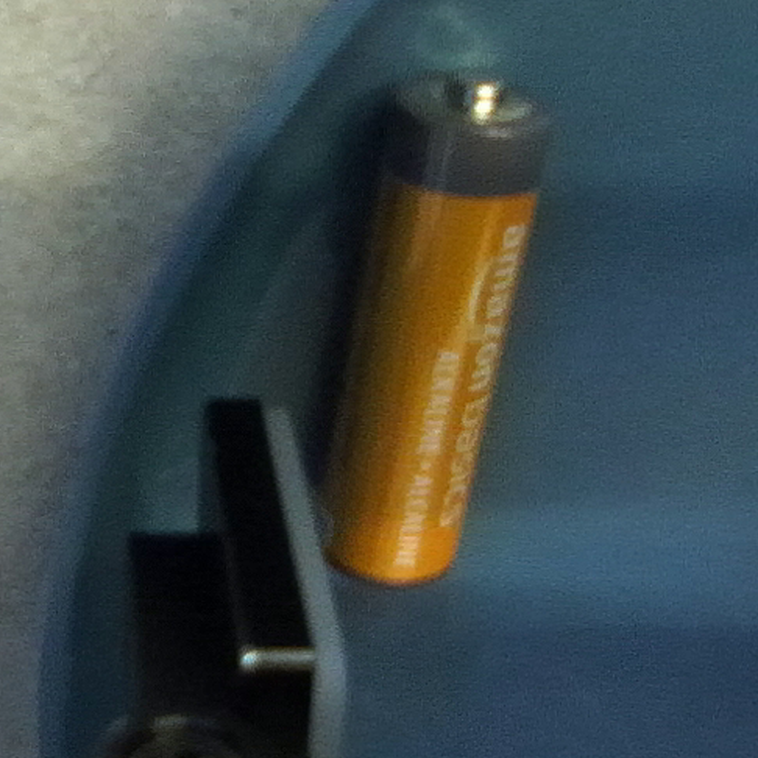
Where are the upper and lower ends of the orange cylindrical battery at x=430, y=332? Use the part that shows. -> x=477, y=74 and x=385, y=583
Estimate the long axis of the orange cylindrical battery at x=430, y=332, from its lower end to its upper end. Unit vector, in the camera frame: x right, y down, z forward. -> (0.14, -0.88, -0.45)
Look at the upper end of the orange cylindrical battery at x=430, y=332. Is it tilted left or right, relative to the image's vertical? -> right
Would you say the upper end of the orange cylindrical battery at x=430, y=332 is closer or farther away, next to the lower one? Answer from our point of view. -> closer
